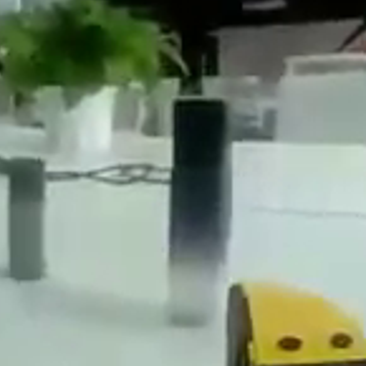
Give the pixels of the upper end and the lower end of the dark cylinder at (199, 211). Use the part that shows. (204, 99) and (190, 322)
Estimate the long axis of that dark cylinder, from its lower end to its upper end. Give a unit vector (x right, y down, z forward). [0.04, -0.98, -0.17]
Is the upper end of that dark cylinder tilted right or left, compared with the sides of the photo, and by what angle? right by 4 degrees
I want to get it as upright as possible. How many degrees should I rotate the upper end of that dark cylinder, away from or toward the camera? turn it toward the camera by 1 degree
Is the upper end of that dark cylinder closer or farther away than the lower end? closer
